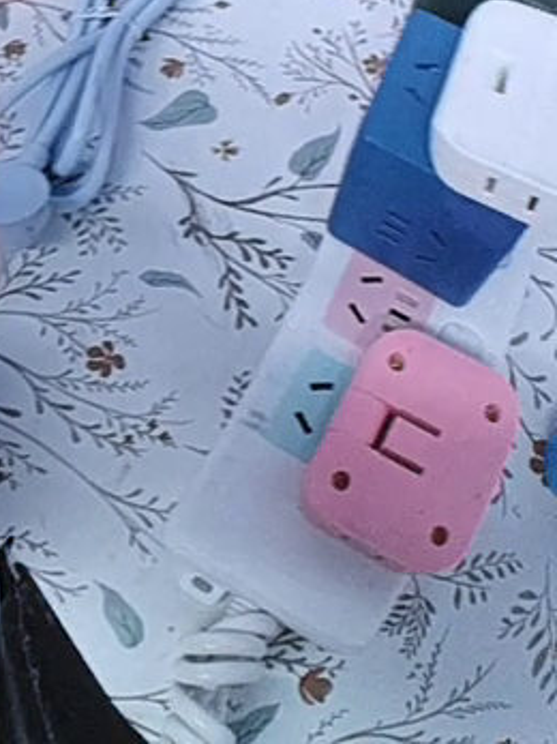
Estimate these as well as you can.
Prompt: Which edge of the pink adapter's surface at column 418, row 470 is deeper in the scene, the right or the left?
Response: the right edge

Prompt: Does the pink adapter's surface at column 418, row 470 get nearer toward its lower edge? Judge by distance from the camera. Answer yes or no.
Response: yes

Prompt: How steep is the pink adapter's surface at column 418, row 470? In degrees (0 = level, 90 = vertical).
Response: 2°

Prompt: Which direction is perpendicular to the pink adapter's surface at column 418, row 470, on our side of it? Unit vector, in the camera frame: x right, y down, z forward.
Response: [0.10, -0.28, -0.95]

